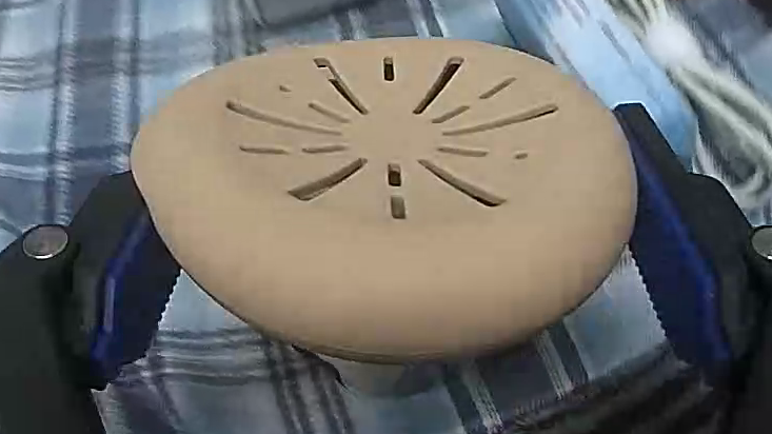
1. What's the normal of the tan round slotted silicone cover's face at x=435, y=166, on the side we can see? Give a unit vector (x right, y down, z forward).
(-0.02, -0.73, -0.69)
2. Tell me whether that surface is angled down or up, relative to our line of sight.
Up.
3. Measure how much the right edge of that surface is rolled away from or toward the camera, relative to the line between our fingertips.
1 degree toward.
